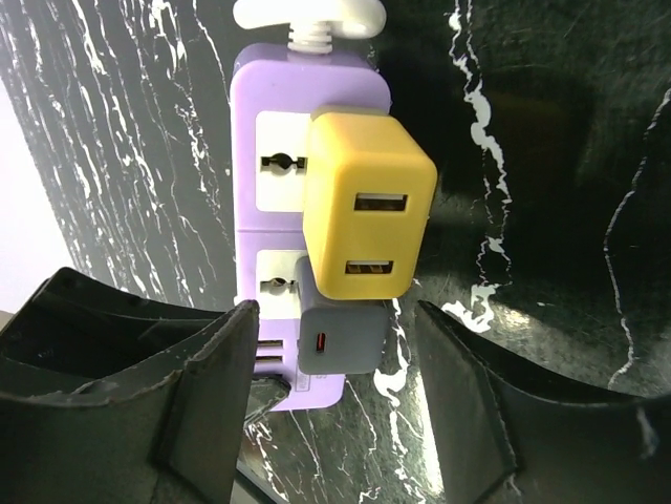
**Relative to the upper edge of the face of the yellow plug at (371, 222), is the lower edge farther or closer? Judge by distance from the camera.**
Farther.

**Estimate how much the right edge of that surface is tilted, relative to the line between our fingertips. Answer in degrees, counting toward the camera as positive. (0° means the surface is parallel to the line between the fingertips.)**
-4

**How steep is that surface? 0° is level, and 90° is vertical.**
48°.

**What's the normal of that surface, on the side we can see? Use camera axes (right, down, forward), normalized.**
[0.07, 0.44, -0.89]

